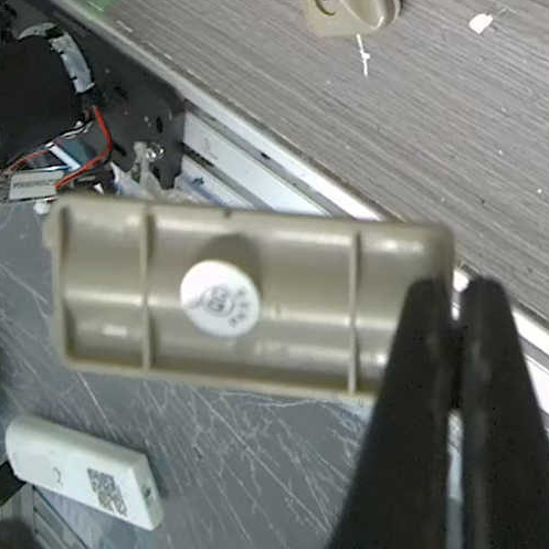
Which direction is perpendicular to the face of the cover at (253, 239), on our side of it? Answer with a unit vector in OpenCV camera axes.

[-0.30, 0.49, -0.82]

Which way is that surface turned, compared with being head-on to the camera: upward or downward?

downward

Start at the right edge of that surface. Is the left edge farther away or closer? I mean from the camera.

farther away

